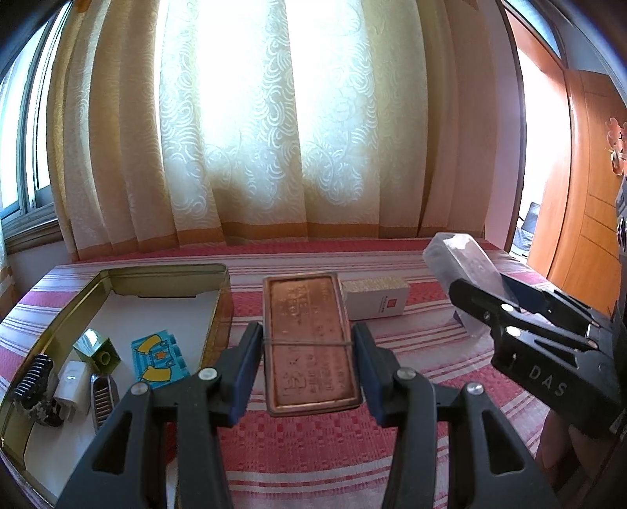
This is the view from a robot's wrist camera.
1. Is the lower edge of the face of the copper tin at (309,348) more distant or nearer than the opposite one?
Nearer.
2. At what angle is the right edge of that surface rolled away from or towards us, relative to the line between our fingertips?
1 degree towards.
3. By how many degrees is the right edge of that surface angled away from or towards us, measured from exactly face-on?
1 degree away.
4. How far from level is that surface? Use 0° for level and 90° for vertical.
24 degrees.
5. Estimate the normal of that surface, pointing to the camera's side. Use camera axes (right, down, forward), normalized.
[0.02, -0.67, -0.74]
